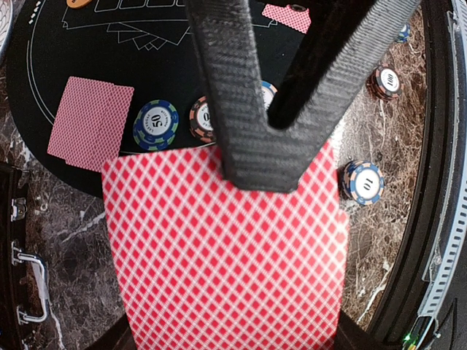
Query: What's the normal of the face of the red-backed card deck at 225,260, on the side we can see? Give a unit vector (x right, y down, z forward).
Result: [-0.03, 0.04, -1.00]
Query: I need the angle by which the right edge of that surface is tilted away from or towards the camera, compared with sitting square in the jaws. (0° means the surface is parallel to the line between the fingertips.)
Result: Towards the camera by 2°.
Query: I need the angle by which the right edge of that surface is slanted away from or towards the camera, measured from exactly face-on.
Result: Towards the camera by 4°.
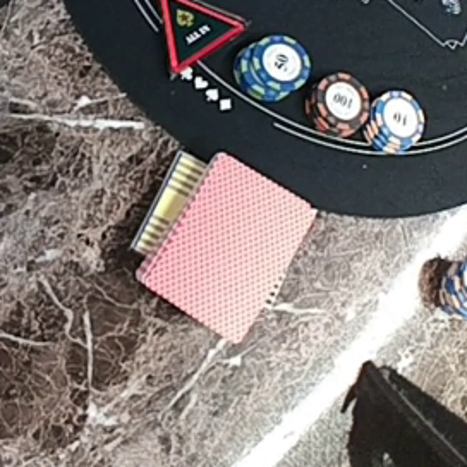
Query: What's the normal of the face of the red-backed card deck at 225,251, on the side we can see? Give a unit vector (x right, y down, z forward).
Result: [0.26, -0.12, -0.96]
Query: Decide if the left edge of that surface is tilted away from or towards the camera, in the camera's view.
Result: Towards the camera.
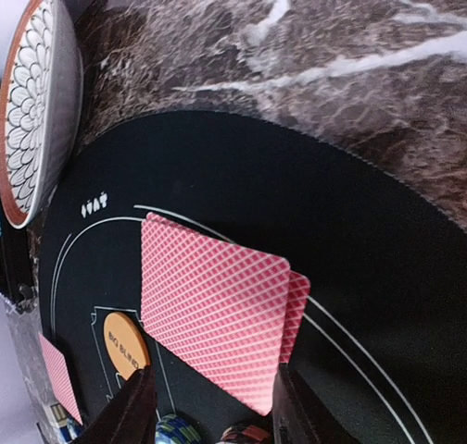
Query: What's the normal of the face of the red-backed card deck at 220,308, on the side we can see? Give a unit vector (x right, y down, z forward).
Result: [-0.64, 0.09, -0.76]
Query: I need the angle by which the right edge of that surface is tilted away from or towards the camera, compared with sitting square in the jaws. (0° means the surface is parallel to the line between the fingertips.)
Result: Towards the camera by 43°.
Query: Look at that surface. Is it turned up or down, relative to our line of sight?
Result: Down.
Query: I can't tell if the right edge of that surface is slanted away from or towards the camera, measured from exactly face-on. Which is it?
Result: Towards the camera.
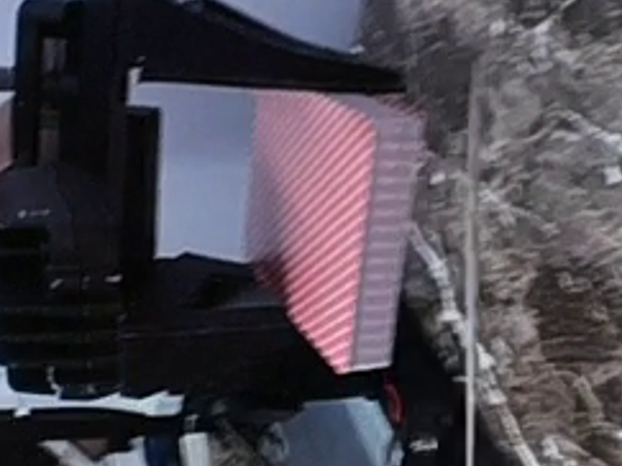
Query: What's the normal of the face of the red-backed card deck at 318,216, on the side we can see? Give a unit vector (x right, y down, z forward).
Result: [-0.93, 0.02, -0.37]
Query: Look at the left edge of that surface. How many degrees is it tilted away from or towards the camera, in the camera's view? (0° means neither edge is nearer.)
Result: Away from the camera by 68°.
